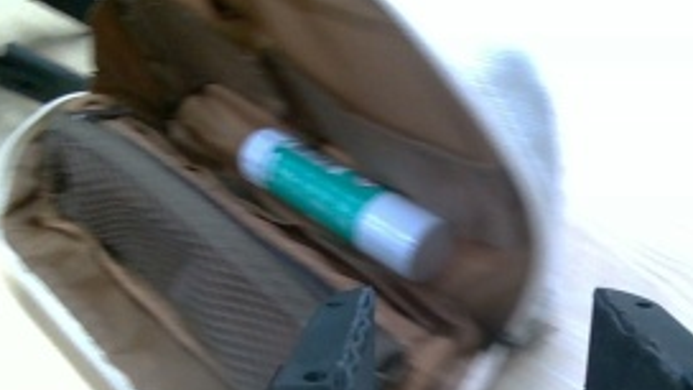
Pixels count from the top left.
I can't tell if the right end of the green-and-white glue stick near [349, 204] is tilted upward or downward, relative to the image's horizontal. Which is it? down
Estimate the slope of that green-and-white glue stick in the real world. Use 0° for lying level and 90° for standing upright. 9°
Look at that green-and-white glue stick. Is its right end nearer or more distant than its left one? nearer
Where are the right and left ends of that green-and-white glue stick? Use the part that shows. [444, 263] and [245, 139]
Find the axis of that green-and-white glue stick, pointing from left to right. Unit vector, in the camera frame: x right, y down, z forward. (0.56, 0.34, -0.75)
